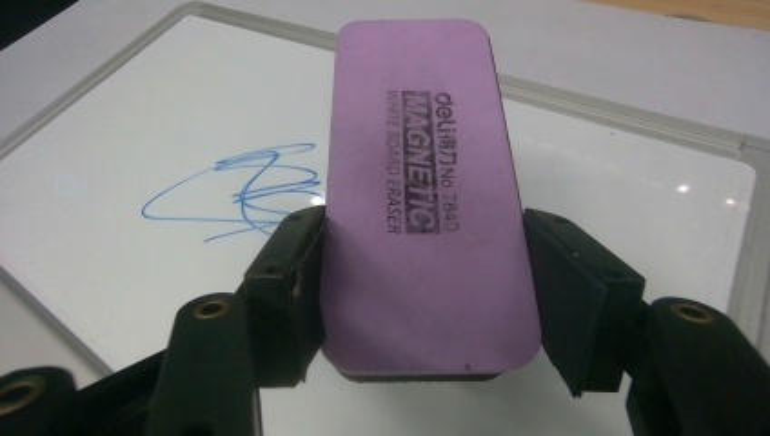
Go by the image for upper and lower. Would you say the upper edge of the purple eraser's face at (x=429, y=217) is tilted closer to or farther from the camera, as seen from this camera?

Farther.

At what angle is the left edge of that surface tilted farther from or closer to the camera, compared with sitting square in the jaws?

Farther by 2°.

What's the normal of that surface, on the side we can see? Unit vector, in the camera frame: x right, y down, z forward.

(-0.02, -0.38, -0.93)

